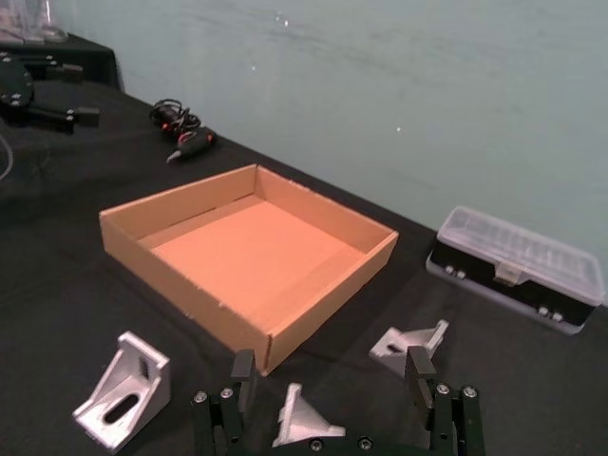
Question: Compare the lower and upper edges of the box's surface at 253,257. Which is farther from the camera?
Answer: Upper

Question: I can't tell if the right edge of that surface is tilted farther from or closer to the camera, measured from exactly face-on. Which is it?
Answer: Farther

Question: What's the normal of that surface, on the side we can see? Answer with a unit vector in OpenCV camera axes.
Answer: [0.18, -0.84, -0.50]

